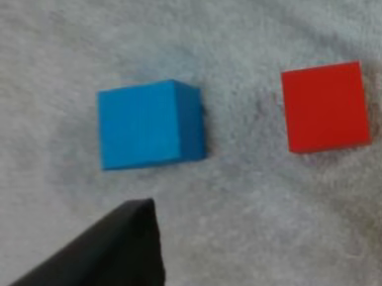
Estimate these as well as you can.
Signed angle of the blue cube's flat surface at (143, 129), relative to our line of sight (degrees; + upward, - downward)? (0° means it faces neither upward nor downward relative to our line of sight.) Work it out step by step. Normal (right, down, forward): (-0.31, -0.04, -0.95)
Result: 4
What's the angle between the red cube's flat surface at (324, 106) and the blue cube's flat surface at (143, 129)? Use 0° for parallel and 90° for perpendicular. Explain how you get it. Normal (right, down, forward): (-0.25, -0.04, -0.97)
Other normal: (-0.31, -0.04, -0.95)
Result: 3 deg
